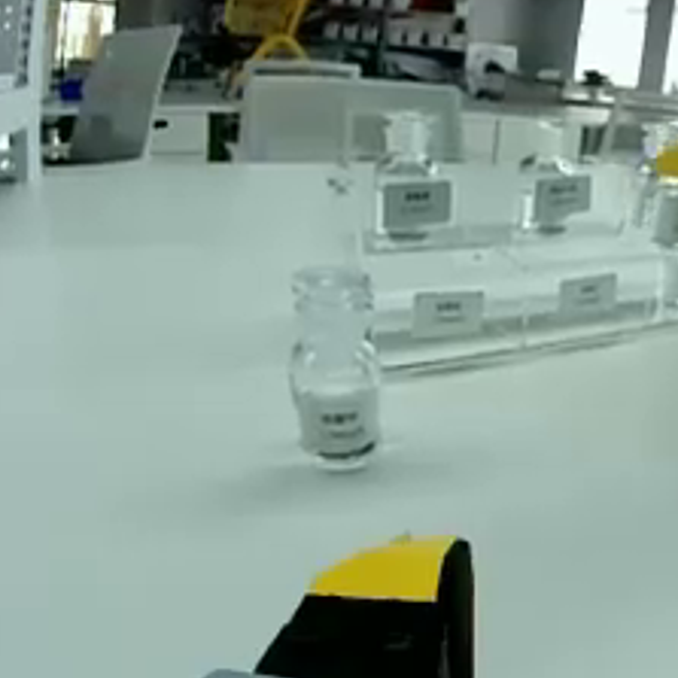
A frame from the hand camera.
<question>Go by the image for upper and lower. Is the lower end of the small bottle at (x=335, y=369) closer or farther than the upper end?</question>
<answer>farther</answer>
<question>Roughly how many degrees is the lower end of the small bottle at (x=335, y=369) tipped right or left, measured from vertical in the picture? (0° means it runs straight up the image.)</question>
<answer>0 deg</answer>
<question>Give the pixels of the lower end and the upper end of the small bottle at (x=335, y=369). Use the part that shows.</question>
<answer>(x=337, y=469) and (x=338, y=268)</answer>
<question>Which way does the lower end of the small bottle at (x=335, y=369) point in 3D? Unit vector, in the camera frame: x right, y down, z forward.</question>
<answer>[-0.04, 0.99, 0.15]</answer>
